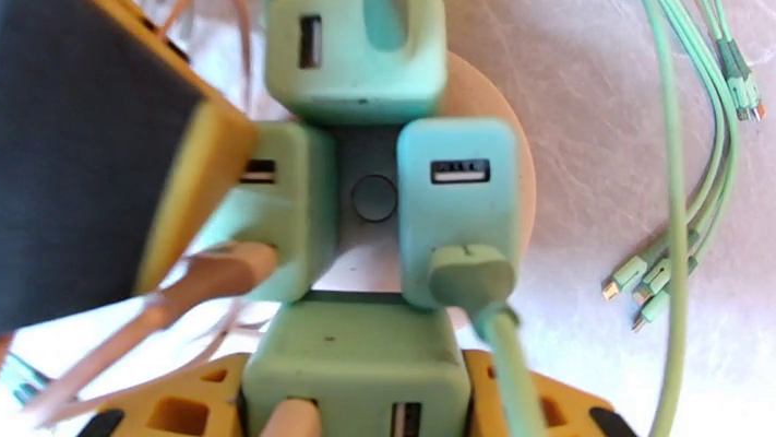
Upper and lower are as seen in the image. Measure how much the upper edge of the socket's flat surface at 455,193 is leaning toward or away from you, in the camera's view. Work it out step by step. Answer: Normal (right, down, forward): (-0.05, 0.10, -0.99)
Result: 3 degrees toward
